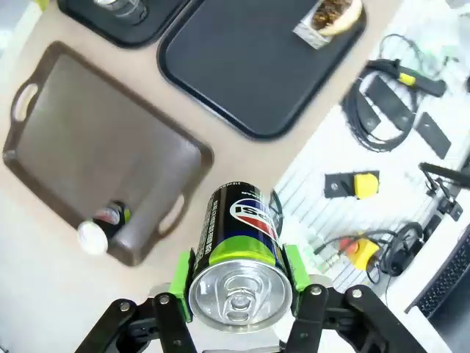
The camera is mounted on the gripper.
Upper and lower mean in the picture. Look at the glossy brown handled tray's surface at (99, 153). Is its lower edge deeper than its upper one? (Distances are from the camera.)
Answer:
Yes.
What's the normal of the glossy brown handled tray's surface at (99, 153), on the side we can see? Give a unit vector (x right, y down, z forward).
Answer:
(0.04, 0.23, -0.97)
